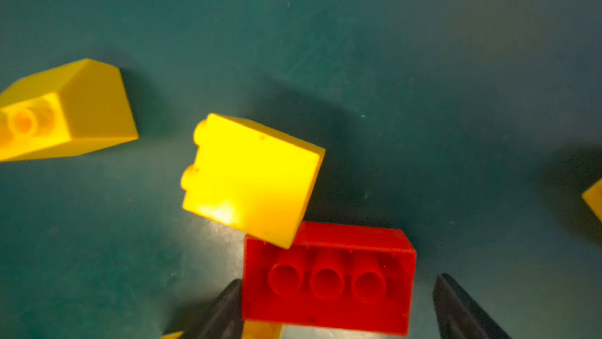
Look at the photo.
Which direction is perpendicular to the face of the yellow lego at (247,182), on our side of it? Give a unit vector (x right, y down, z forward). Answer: (-0.14, 0.12, -0.98)
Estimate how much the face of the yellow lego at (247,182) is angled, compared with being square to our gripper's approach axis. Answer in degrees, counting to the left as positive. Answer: 1
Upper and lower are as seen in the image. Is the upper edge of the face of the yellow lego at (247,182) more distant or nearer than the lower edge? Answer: nearer
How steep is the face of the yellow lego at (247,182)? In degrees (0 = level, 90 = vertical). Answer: 1 degree
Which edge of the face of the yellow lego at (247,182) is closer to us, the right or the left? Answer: right
